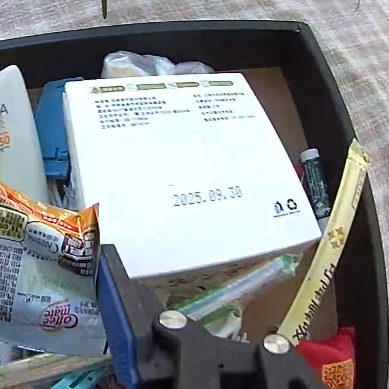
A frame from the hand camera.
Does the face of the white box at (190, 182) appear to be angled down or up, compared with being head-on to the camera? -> up
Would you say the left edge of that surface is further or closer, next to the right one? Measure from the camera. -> closer
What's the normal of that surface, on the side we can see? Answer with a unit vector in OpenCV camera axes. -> (0.29, -0.52, -0.81)
